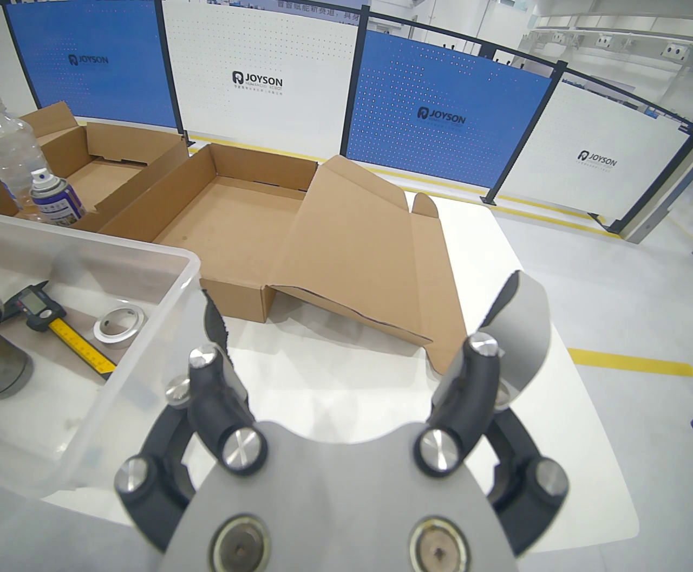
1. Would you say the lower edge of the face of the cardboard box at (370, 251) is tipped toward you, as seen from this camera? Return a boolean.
True
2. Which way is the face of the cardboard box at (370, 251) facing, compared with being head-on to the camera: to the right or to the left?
To the right.
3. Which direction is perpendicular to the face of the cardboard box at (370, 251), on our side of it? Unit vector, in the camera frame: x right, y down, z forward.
x=0.44, y=-0.57, z=-0.69
